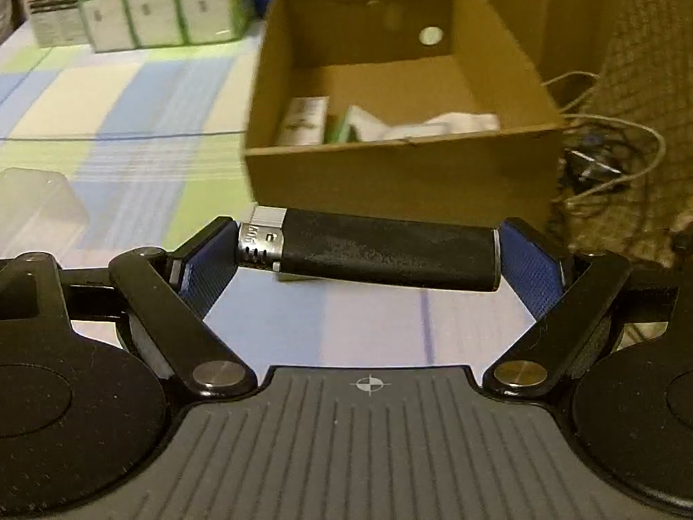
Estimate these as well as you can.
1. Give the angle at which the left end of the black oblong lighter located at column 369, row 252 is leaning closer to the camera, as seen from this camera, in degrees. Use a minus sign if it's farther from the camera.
-1
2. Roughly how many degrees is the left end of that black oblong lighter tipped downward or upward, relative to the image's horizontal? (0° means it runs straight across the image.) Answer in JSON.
{"direction": "up", "degrees": 6}
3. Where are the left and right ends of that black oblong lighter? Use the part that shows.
column 239, row 234 and column 500, row 263
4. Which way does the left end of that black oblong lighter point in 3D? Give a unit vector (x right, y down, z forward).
x=-0.99, y=-0.12, z=0.06
